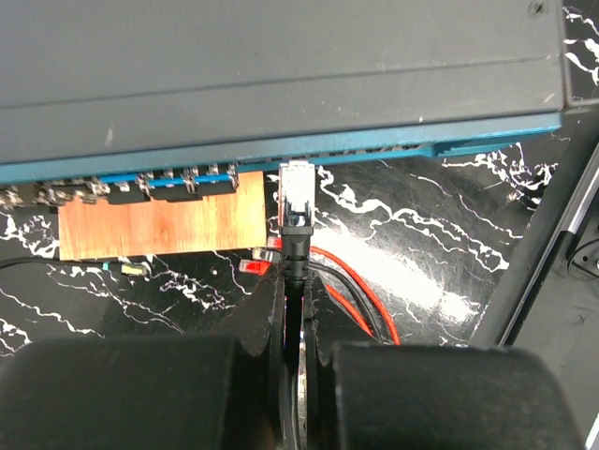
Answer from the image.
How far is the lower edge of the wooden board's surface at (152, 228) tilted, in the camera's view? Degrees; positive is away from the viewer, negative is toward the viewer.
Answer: -3
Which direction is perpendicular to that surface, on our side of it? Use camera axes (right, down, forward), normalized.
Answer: [0.03, -0.05, -1.00]
